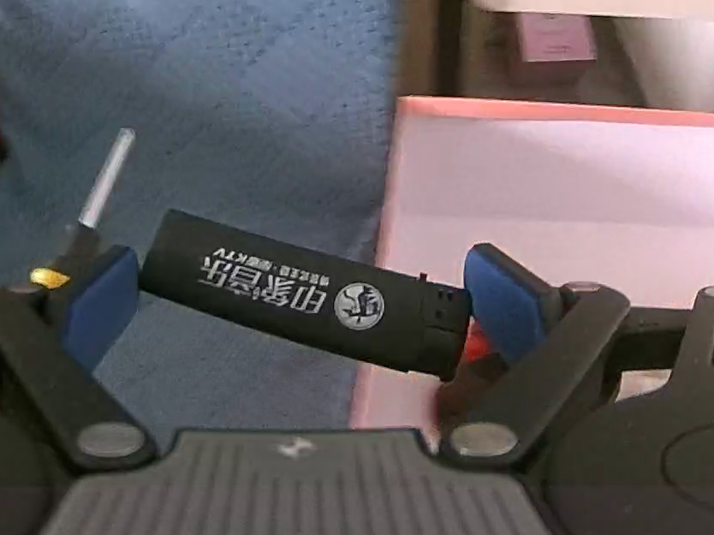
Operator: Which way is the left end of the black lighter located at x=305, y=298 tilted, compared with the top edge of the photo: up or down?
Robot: up
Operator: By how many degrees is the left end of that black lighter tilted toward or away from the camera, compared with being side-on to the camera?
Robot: 6° away
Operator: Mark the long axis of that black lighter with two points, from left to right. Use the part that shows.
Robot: x=148, y=245 and x=464, y=343
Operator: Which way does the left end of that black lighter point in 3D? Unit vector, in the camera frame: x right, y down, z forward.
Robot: x=-0.96, y=-0.28, z=0.03
